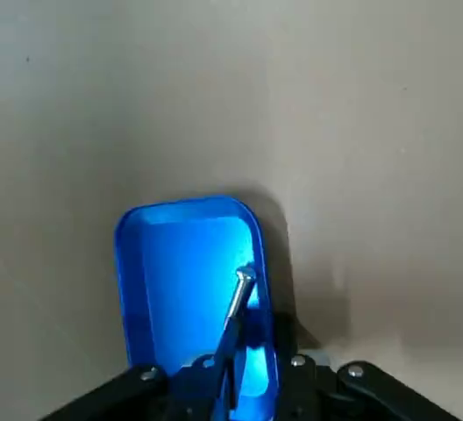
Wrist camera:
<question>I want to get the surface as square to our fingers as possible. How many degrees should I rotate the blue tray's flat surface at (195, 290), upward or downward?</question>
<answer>turn it 4° down</answer>
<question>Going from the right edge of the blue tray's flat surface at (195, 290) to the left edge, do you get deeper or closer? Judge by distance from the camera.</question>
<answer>deeper</answer>
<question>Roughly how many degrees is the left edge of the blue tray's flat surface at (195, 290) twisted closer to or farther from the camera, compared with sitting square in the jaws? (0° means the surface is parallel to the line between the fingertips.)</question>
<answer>21° farther</answer>
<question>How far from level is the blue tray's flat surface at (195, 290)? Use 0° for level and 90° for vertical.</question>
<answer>2°</answer>
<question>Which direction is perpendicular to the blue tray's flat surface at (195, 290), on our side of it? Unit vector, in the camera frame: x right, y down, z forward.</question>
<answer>x=-0.50, y=0.05, z=-0.87</answer>
